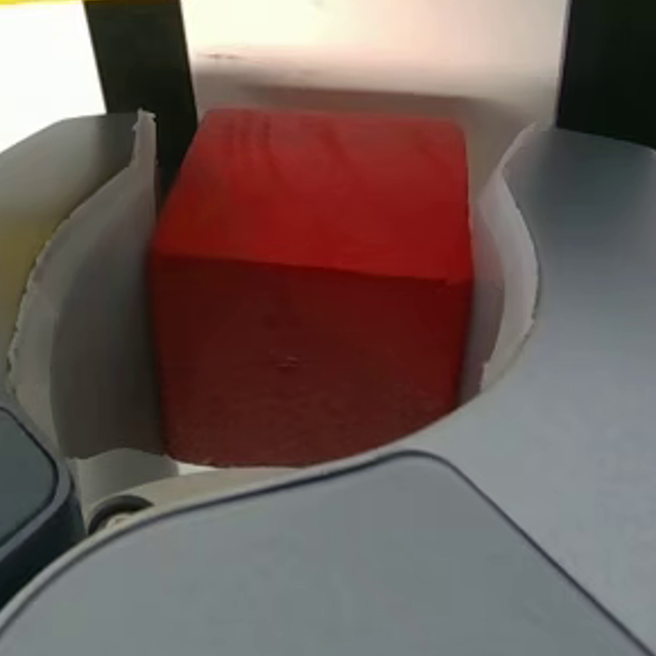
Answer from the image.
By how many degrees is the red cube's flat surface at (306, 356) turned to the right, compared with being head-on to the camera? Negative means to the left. -8
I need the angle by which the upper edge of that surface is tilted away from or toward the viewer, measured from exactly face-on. 37 deg toward.
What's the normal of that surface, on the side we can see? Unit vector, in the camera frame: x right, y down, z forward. (-0.09, 0.58, -0.81)
